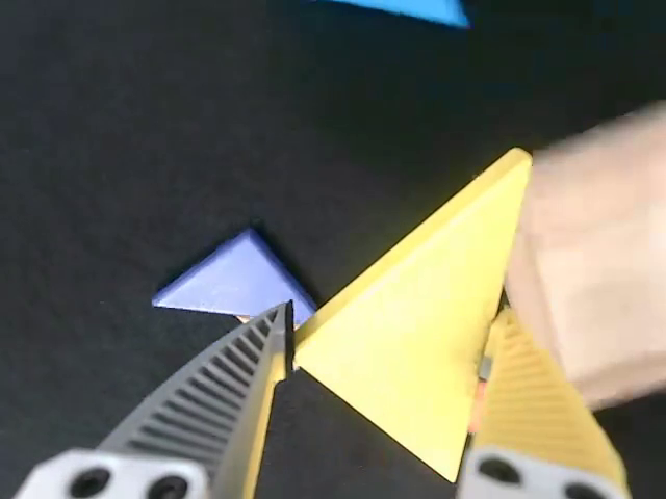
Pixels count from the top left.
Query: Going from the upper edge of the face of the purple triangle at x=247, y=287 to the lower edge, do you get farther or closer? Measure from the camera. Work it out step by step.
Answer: Normal (right, down, forward): [0.11, 0.48, -0.87]
Result: farther
